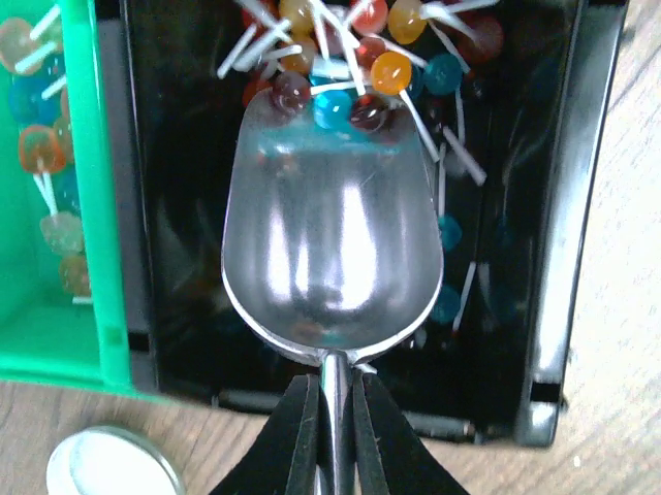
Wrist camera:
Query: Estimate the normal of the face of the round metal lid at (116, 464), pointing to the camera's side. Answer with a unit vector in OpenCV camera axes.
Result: x=-0.19, y=0.26, z=-0.95
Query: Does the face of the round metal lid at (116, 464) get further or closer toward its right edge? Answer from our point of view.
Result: Closer
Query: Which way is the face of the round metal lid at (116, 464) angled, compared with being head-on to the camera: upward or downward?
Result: Down
